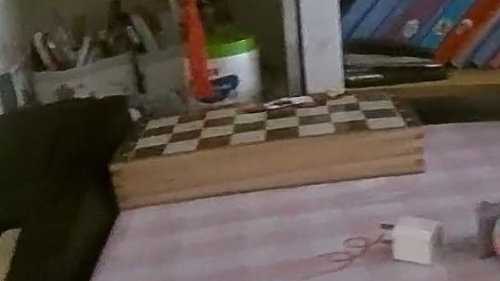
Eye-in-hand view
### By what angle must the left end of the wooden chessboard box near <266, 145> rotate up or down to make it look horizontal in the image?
turn it up by 8°

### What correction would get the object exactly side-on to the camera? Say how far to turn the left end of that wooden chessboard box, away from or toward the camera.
0°

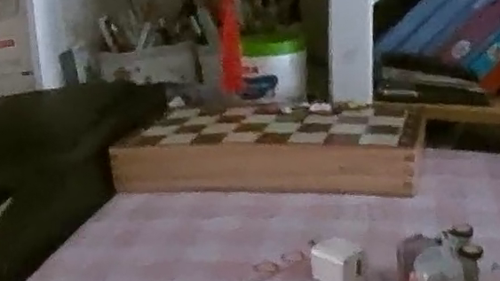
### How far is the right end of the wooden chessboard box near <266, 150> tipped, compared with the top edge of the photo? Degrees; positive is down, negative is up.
-2

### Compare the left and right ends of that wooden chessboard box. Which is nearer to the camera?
right

